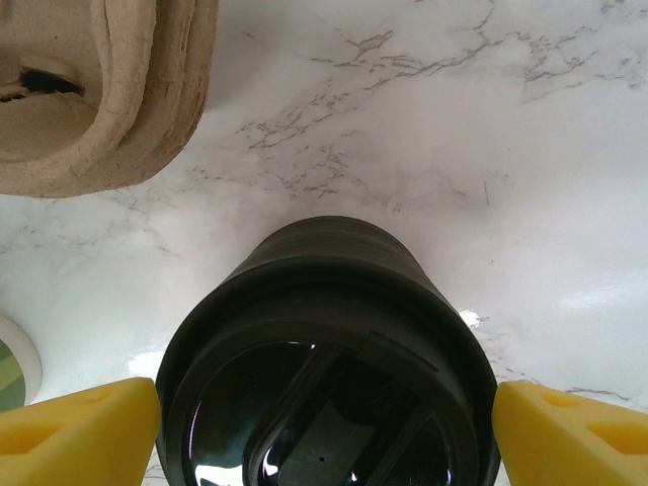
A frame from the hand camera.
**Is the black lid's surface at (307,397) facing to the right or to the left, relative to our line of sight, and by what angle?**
left by 9 degrees

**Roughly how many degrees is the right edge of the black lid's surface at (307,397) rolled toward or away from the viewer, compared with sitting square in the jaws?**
toward by 5 degrees

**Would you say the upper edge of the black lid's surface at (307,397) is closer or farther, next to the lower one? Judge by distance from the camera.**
closer

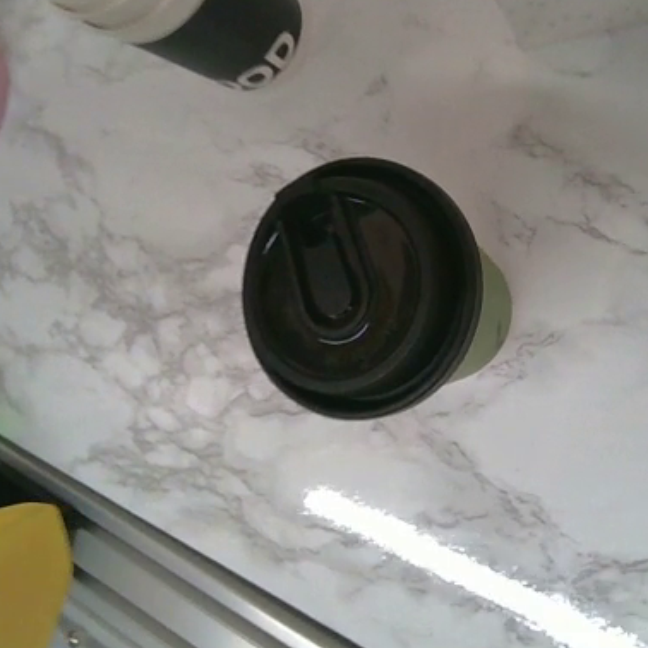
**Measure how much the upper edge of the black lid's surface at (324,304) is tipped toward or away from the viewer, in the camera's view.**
0 degrees

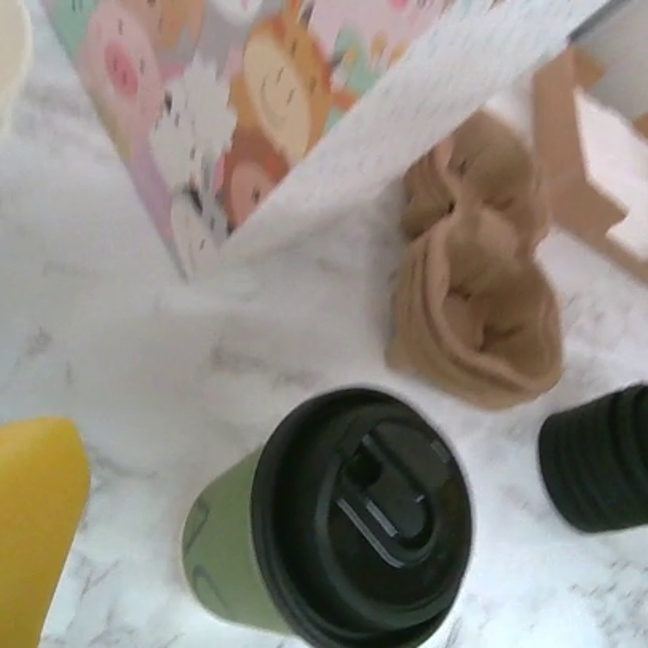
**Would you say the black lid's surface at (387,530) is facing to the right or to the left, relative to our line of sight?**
right

